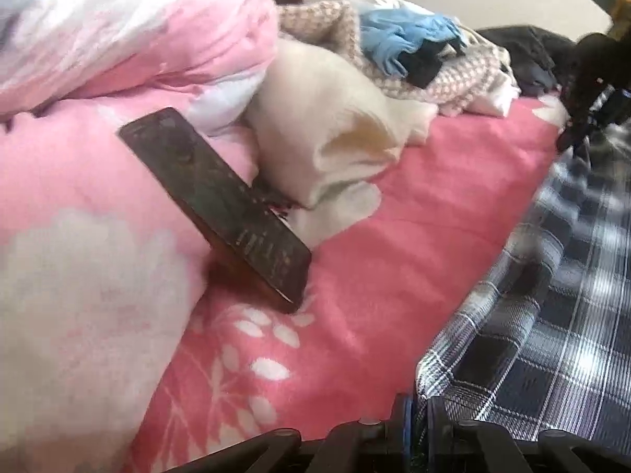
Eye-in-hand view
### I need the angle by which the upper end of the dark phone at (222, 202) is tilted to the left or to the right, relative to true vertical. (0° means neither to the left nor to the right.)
24 degrees left

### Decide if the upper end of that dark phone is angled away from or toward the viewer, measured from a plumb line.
Away

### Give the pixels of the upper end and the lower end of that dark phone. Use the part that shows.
(141, 107) and (309, 296)

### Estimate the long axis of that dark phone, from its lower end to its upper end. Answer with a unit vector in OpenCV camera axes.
[-0.65, -0.74, -0.19]

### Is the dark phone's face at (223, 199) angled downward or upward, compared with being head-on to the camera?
Up

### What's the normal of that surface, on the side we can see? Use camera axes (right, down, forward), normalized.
[0.73, -0.55, -0.39]

